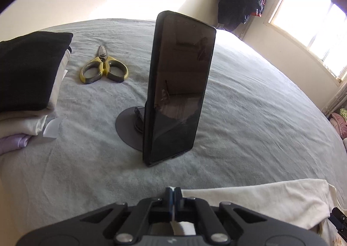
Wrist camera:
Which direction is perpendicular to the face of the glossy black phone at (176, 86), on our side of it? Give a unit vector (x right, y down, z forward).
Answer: (0.61, 0.38, -0.70)
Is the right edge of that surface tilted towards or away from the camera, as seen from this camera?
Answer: away
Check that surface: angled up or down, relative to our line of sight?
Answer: down
